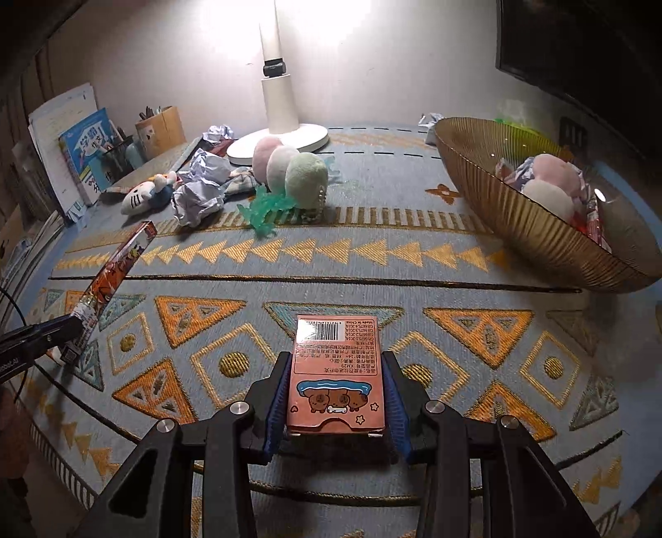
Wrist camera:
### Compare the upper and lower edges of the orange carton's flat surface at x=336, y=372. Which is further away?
upper

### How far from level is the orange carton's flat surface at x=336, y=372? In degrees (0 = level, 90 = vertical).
2 deg

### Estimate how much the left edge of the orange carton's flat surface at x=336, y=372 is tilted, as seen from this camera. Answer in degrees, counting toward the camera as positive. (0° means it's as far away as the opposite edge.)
-1

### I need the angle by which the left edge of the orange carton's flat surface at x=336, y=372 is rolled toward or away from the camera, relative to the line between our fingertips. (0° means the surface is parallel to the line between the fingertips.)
away by 2 deg

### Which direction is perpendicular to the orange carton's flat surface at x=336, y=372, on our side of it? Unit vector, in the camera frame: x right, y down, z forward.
[-0.03, -0.67, -0.74]

